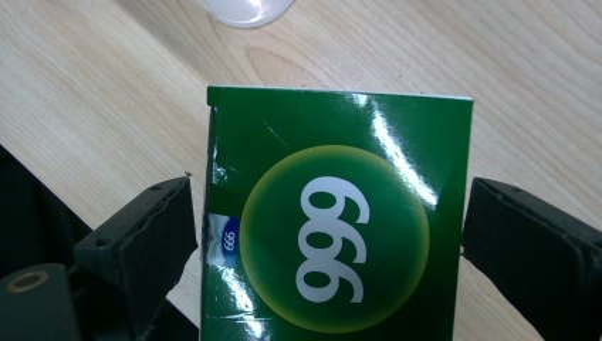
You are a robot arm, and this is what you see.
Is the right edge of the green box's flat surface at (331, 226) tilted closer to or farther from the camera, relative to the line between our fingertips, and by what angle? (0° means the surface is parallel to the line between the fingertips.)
closer by 3 degrees
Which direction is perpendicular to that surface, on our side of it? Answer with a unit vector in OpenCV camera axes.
x=-0.04, y=0.01, z=-1.00
